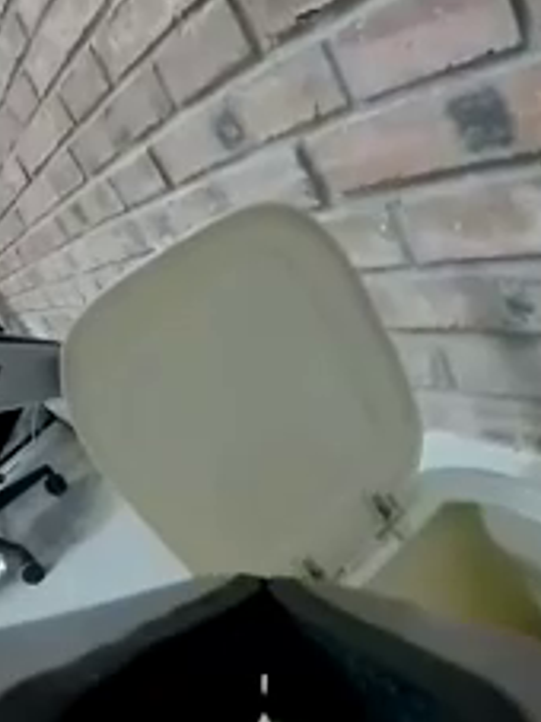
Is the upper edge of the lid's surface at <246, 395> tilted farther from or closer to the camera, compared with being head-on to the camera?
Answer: closer to the camera
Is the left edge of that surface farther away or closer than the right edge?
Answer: closer
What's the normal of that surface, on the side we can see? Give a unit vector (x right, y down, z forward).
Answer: x=0.44, y=0.15, z=-0.88
